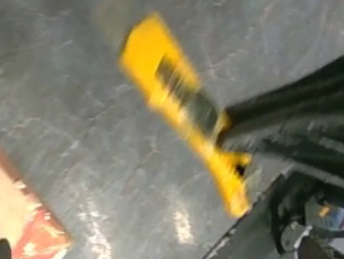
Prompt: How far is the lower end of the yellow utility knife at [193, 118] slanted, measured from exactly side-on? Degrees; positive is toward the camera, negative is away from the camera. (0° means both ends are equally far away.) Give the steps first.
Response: Ends: lower [252, 208]; upper [132, 27]
Axis, upper to lower (right, down, forward): x=0.40, y=0.54, z=0.74
Result: -50

